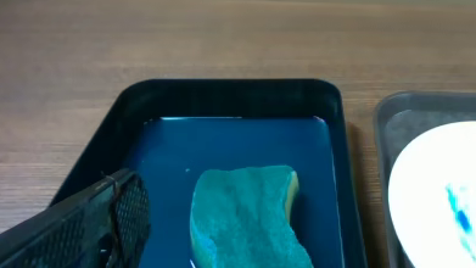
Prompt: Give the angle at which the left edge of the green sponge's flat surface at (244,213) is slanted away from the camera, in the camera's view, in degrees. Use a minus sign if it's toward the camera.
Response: 7

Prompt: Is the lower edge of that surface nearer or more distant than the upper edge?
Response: nearer

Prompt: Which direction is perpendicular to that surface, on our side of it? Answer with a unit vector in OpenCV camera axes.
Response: x=-0.10, y=-0.74, z=-0.66

